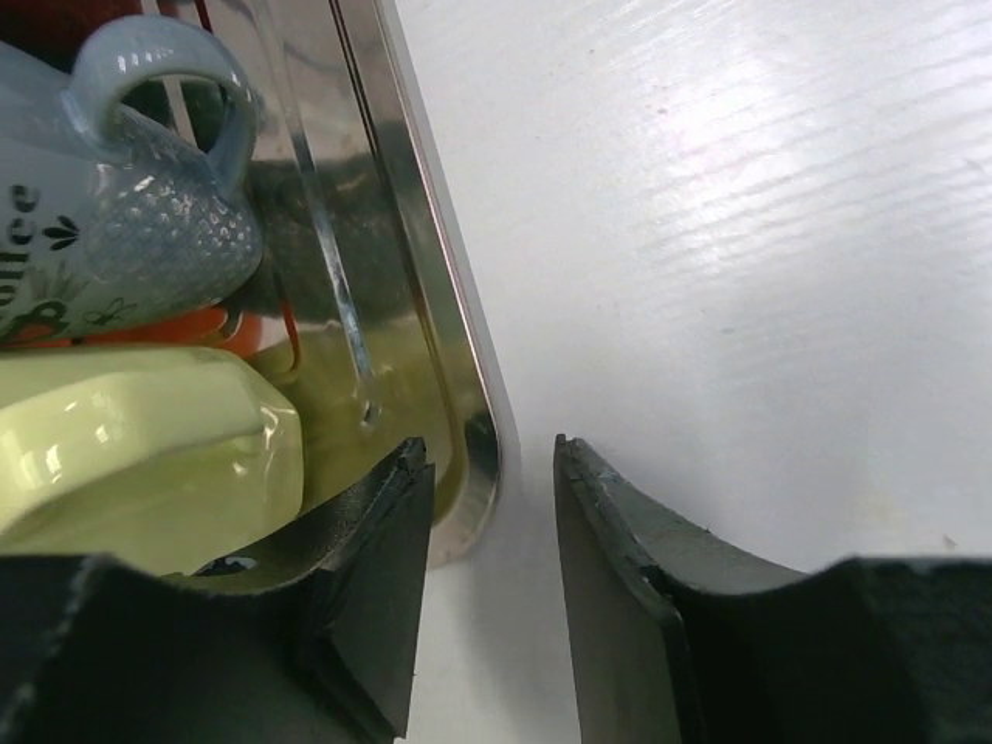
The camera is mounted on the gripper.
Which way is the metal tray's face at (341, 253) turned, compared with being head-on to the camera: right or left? left
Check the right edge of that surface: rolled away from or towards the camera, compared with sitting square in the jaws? towards
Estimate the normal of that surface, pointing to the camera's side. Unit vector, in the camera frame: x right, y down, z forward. (-0.41, 0.10, -0.91)
